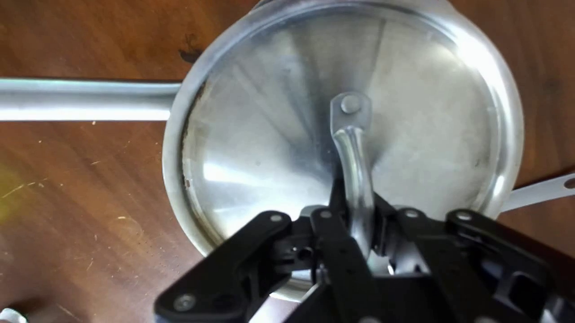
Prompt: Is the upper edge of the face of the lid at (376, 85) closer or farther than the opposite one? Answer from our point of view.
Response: Closer

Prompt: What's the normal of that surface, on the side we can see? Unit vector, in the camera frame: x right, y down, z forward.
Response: (-0.03, 0.41, -0.91)

